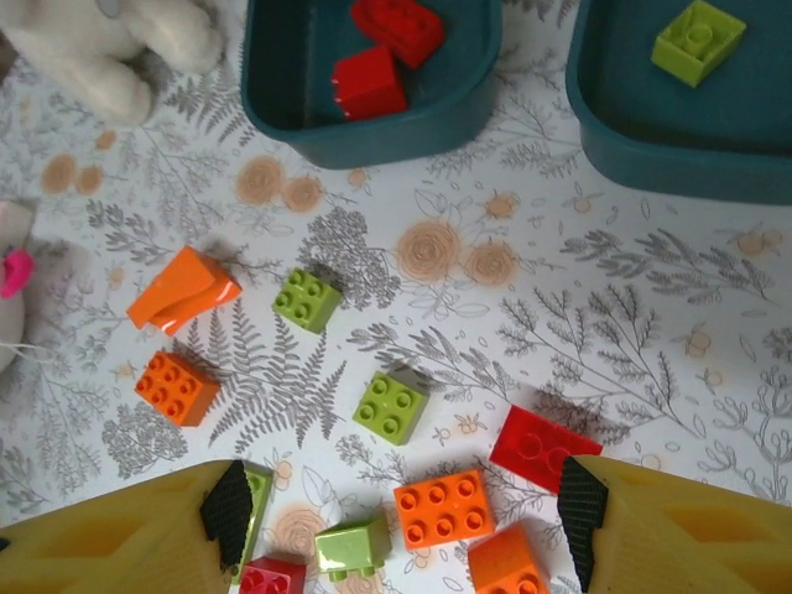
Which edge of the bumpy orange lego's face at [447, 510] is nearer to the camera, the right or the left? right
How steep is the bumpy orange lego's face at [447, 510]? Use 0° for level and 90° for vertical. 1 degree
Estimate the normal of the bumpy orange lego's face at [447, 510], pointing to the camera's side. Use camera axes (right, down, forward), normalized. [-0.28, -0.25, -0.93]
